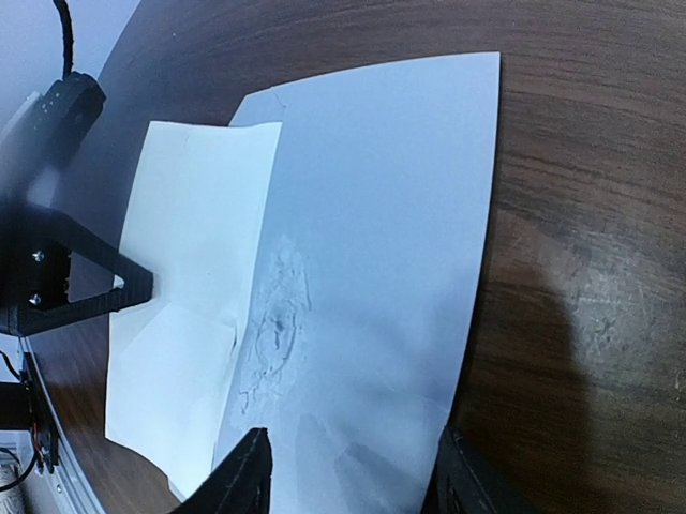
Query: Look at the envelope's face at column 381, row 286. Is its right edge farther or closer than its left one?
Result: closer
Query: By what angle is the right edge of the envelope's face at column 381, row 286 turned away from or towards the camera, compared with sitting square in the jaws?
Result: towards by 29 degrees
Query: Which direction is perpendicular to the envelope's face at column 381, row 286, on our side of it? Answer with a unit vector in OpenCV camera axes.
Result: [-0.51, -0.19, -0.84]
